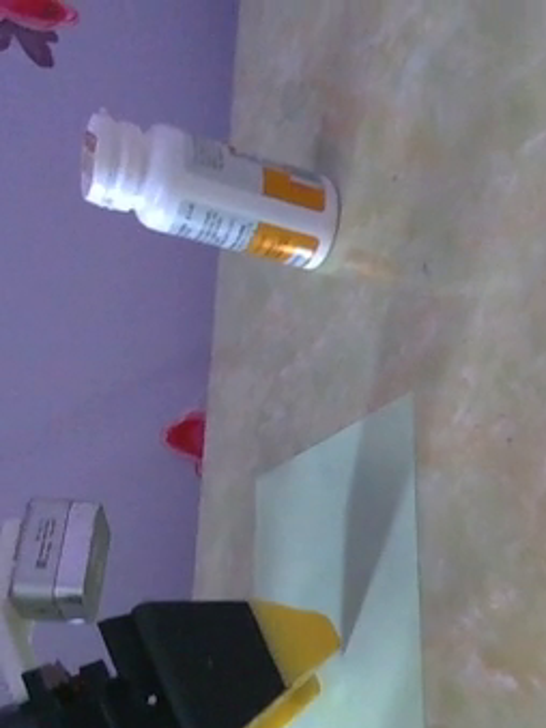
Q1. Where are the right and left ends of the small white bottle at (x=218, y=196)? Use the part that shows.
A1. (x=336, y=231) and (x=82, y=156)

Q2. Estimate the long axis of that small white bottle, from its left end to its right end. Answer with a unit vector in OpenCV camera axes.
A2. (0.95, 0.15, 0.29)

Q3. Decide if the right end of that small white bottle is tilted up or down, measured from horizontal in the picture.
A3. down

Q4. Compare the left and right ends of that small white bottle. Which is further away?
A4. right

